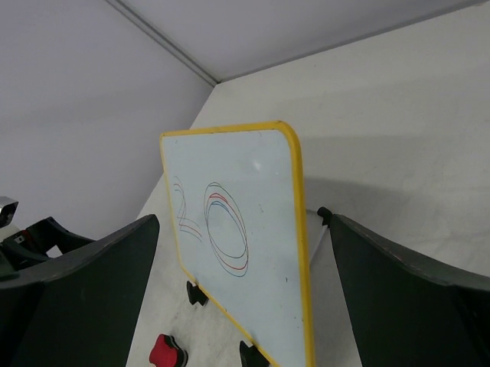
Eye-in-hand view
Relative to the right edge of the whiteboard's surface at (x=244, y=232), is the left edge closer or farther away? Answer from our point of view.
Farther away
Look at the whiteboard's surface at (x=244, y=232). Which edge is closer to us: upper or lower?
Upper
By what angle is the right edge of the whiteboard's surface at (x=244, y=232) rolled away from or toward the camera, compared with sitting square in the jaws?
Toward by 58 deg
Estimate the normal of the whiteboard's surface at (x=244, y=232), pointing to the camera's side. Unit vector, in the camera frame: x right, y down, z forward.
x=-0.86, y=0.18, z=-0.48
